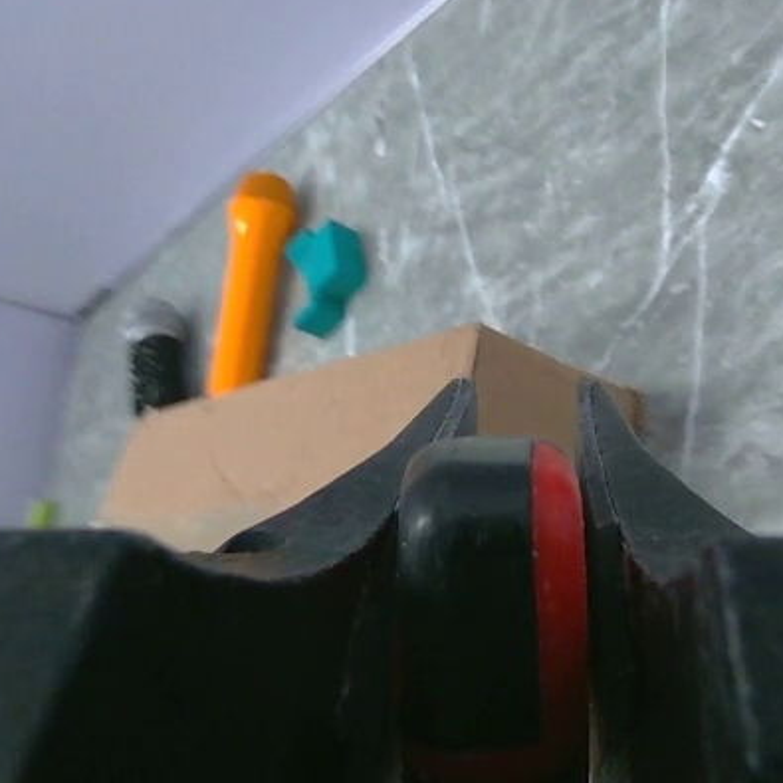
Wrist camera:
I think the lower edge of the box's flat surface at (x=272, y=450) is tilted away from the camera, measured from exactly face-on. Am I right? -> no
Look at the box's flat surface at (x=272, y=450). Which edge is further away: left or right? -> left
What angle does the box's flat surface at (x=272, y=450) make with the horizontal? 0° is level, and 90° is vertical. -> 1°
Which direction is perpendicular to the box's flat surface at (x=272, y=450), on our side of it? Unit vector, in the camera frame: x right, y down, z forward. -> (-0.76, -0.27, -0.58)
